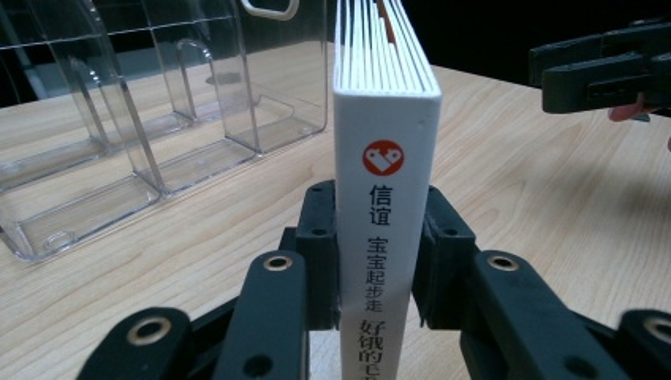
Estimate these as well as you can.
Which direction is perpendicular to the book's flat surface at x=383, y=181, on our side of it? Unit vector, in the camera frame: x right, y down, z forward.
[-0.05, 0.56, -0.83]
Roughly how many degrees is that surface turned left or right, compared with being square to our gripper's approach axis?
3 deg left
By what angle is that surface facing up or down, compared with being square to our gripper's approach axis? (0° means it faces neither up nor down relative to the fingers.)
17 deg down
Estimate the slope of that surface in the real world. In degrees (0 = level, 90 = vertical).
89 deg
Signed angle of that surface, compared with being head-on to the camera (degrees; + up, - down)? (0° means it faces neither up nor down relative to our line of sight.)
-33
